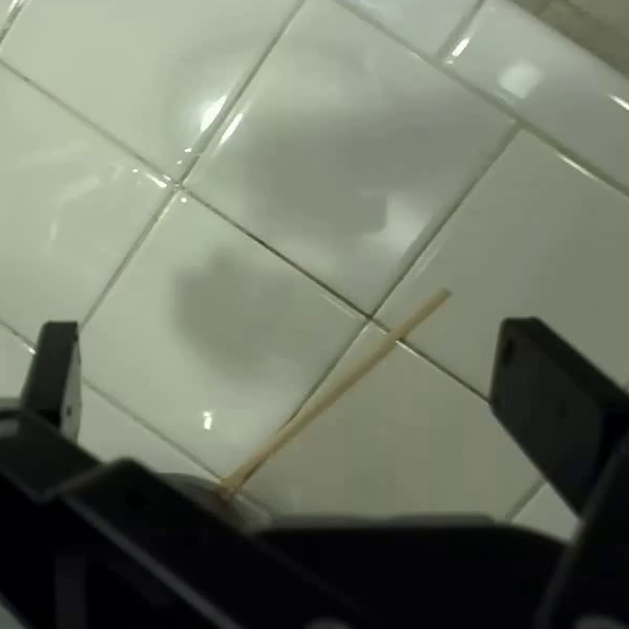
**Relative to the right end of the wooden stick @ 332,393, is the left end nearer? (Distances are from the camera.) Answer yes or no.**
no

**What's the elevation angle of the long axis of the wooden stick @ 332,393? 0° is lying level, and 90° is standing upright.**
0 degrees

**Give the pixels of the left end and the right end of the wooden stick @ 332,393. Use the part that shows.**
218,494 and 449,290

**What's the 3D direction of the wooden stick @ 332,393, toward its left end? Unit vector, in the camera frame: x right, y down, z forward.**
(-0.73, 0.68, 0.11)

